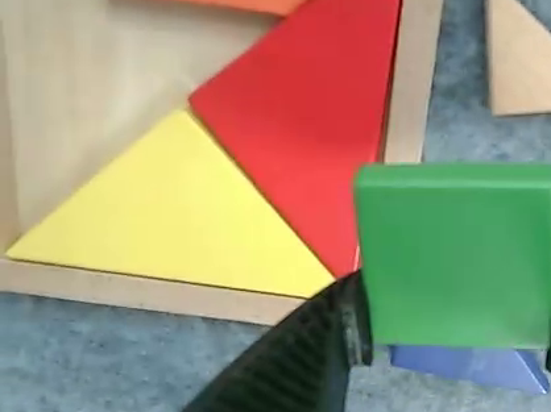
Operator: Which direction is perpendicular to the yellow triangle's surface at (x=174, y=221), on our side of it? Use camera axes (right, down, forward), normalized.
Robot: [-0.26, 0.34, -0.91]
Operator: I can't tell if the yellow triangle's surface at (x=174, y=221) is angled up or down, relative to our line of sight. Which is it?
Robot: down
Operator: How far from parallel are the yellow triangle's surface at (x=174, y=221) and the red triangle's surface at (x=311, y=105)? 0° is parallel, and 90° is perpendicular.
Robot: 1 degree
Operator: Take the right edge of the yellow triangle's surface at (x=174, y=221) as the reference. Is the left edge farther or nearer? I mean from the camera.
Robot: farther
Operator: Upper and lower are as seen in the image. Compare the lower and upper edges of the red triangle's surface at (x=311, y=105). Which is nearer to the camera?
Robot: the upper edge
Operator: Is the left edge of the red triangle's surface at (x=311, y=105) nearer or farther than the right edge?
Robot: farther
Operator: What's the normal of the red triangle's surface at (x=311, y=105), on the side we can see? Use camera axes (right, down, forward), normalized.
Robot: [-0.25, 0.33, -0.91]
